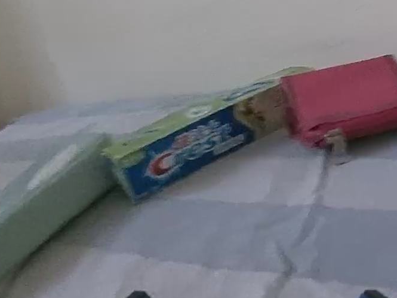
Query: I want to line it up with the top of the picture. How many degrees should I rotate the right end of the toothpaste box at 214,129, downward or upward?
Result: Turn it downward by 26°.
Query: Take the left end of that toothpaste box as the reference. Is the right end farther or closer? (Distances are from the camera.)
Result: Farther.
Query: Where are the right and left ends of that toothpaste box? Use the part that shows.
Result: 314,83 and 115,178
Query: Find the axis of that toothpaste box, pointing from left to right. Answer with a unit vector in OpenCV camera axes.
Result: [0.84, -0.42, 0.34]
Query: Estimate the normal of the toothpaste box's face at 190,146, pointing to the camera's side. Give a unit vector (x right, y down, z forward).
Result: [0.46, 0.11, -0.88]
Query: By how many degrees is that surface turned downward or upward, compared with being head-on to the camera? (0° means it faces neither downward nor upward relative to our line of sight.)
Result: Downward by 7°.
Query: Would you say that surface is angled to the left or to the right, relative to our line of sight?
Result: To the right.
